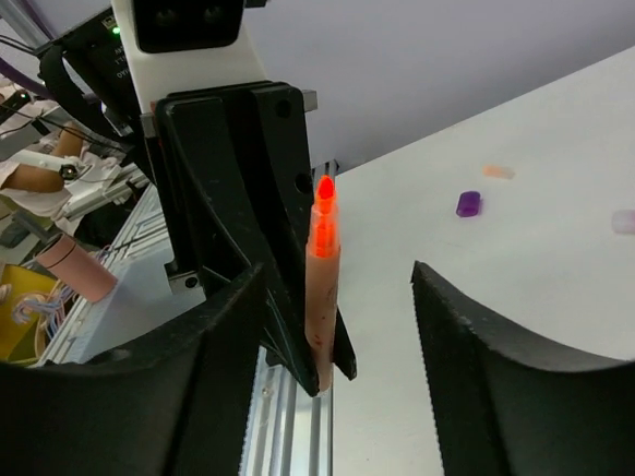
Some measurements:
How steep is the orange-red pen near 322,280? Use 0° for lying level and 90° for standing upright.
59 degrees.
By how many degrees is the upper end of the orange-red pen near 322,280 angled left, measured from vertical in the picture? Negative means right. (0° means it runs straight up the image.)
-2
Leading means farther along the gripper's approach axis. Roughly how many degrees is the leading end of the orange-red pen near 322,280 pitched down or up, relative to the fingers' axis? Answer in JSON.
{"direction": "up", "degrees": 73}
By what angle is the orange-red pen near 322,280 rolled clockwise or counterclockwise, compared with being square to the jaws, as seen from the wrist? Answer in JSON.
{"direction": "clockwise", "degrees": 4}
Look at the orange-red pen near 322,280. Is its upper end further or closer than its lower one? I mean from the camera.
Closer.
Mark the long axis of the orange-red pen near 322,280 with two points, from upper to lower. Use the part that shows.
327,176 and 318,392
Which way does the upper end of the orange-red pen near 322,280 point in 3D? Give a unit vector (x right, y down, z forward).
(0.02, -0.81, -0.59)
